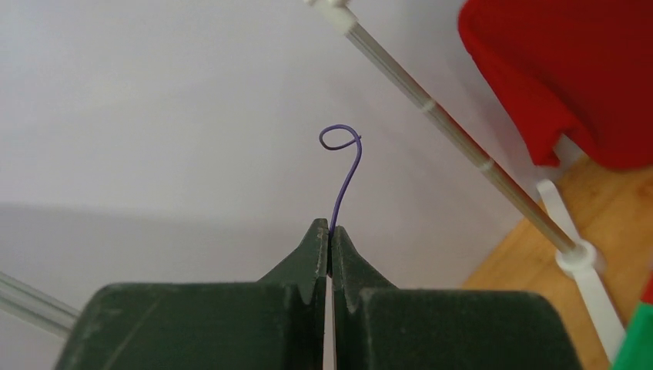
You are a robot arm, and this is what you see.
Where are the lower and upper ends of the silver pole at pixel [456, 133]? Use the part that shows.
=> [572, 251] and [351, 29]
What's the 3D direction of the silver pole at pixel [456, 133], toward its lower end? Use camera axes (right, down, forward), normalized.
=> x=0.76, y=0.60, z=0.27
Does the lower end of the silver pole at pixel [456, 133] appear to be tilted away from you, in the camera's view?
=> yes
